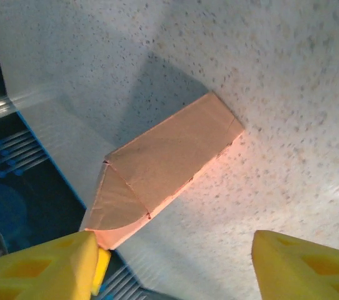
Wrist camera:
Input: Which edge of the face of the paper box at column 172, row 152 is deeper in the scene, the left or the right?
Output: Right
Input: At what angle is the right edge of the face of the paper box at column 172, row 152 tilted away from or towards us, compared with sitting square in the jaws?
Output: Away by 21 degrees
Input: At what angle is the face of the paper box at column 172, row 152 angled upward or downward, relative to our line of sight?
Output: Up by 26 degrees
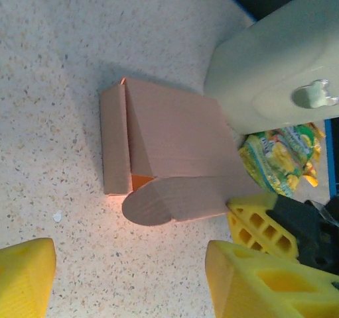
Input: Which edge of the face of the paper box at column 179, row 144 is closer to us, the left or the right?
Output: Left
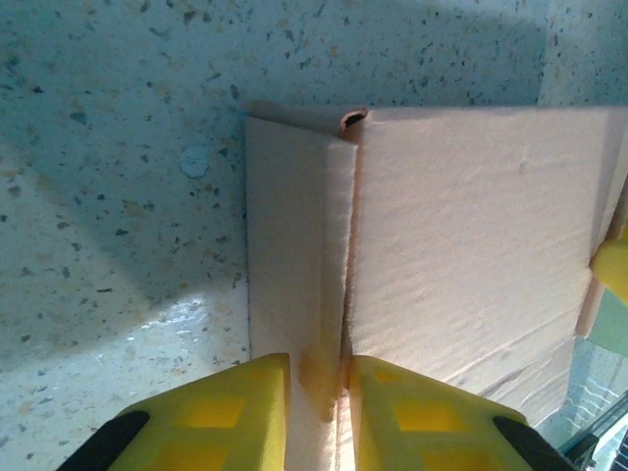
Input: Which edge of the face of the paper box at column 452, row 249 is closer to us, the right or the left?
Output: Left
